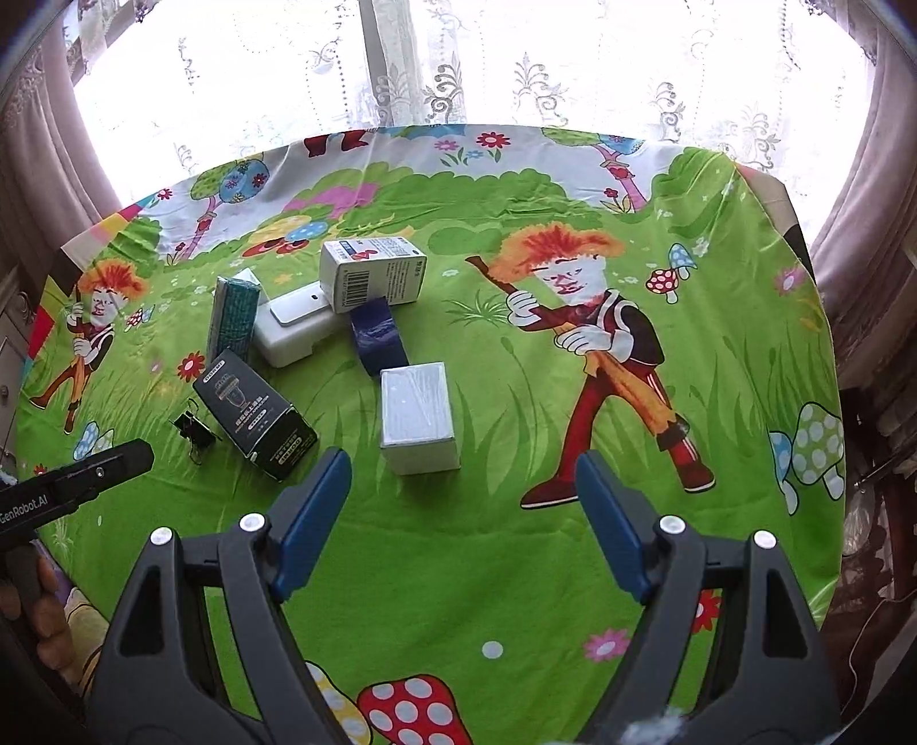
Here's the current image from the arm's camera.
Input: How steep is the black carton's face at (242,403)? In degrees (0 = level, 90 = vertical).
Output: 1°.
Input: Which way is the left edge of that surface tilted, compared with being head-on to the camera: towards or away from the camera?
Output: Away from the camera.
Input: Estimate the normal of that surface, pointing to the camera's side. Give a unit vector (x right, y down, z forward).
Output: x=-0.08, y=-0.57, z=-0.82
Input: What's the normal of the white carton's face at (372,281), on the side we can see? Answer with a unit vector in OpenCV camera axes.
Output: x=0.57, y=0.61, z=-0.55
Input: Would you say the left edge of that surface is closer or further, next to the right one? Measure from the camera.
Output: Closer.
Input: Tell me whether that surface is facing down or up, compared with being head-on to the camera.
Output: Down.
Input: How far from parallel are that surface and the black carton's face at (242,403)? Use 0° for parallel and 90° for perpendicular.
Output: 87°.
